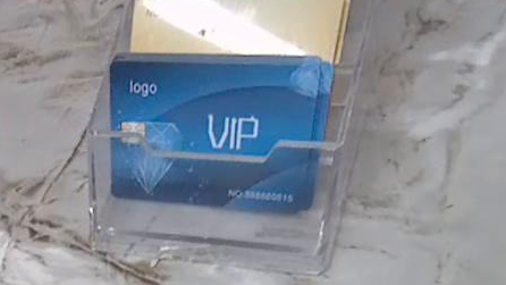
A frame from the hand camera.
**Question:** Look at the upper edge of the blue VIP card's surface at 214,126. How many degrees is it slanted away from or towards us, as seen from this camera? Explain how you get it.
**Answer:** Normal (right, down, forward): x=-0.18, y=0.33, z=-0.93
Result: 19° towards.

